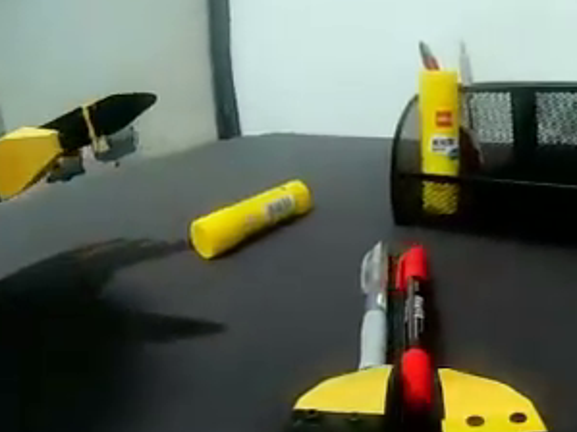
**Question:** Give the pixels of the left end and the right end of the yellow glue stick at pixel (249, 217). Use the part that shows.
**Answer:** (192, 244) and (308, 191)

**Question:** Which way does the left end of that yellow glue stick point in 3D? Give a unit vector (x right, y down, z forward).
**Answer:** (-0.71, 0.34, -0.62)

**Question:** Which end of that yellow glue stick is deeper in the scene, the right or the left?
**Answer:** the right end

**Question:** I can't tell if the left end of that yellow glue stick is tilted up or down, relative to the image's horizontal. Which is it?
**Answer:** down

